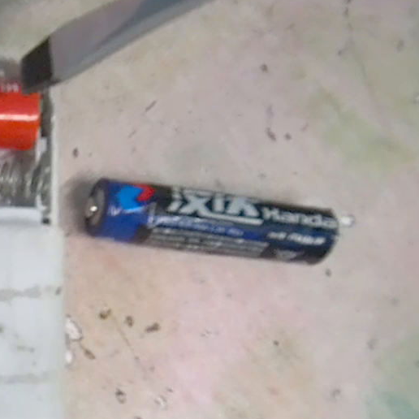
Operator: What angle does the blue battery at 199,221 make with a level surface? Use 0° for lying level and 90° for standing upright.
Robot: 1 degree
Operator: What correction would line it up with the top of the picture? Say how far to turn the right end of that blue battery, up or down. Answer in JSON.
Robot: {"turn": "up", "degrees": 8}
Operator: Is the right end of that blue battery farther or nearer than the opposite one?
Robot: Farther
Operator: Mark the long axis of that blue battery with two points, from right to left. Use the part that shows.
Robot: 336,240 and 85,206
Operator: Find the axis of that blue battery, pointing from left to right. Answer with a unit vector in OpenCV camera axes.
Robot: x=0.84, y=0.16, z=0.52
